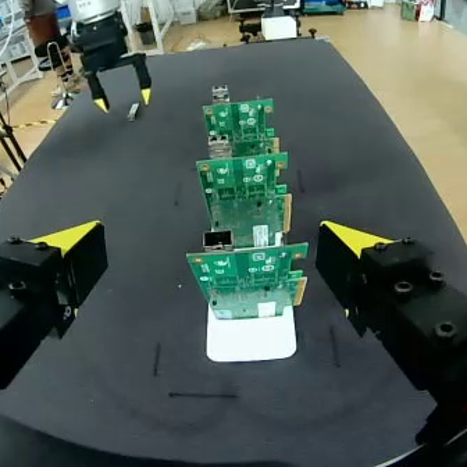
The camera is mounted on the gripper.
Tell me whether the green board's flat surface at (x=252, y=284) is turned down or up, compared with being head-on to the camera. Down
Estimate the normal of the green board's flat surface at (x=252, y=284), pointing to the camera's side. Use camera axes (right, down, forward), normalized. (0.03, 0.82, -0.58)
